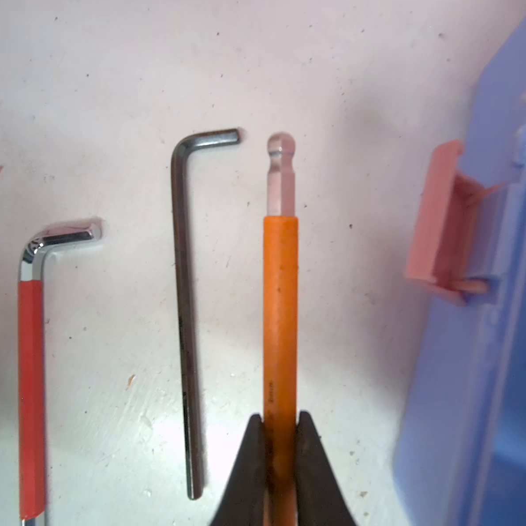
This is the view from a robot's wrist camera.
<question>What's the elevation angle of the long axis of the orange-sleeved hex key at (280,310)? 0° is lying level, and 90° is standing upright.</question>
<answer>3 degrees.</answer>
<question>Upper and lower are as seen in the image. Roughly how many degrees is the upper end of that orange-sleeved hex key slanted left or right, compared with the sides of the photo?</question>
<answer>0 degrees.</answer>
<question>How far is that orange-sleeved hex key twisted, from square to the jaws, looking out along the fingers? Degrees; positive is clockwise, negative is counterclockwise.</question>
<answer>0</answer>
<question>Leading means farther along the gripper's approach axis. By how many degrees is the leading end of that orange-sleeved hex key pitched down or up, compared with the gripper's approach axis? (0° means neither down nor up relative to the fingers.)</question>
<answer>Up by 59 degrees.</answer>
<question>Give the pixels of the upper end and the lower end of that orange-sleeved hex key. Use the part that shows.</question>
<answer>(280,133) and (280,525)</answer>
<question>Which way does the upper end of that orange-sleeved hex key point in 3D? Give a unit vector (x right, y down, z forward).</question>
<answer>[0.00, -1.00, 0.07]</answer>
